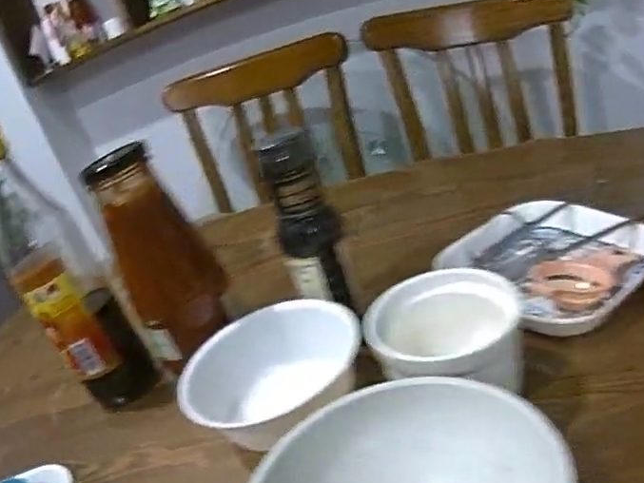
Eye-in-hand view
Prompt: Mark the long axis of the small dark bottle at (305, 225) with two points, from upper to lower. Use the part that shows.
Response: (278, 131) and (332, 319)

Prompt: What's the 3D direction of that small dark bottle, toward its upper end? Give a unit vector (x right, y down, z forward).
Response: (-0.25, -0.91, -0.32)

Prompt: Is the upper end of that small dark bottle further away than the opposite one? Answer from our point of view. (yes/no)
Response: no

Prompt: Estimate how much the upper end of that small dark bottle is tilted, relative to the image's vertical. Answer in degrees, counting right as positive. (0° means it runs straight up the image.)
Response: -16

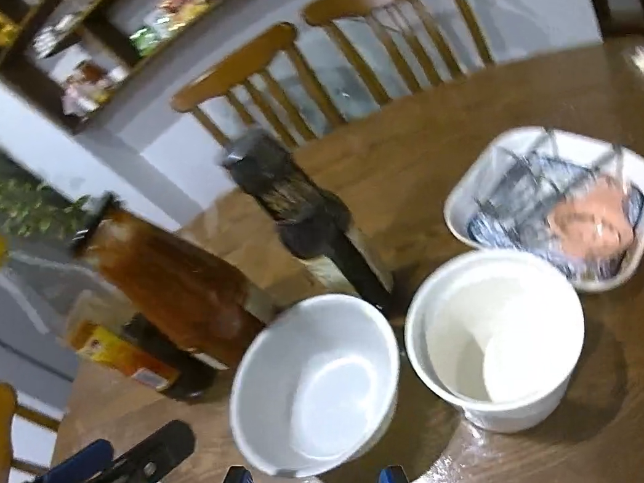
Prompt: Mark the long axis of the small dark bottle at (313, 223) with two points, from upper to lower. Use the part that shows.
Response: (235, 140) and (386, 311)

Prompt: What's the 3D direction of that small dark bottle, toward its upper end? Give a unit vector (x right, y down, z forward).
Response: (-0.57, -0.66, -0.50)

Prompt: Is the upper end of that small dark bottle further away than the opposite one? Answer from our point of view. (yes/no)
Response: no

